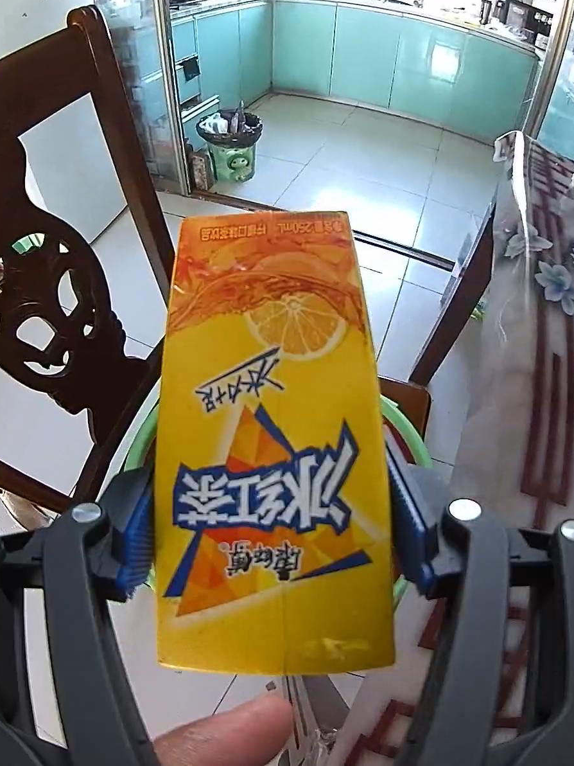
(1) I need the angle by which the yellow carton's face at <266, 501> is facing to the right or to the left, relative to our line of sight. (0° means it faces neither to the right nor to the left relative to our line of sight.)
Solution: left by 4 degrees
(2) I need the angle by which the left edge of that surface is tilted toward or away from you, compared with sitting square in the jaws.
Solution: away by 3 degrees
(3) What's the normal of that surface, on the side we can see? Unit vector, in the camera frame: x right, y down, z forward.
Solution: (-0.01, -0.38, -0.92)
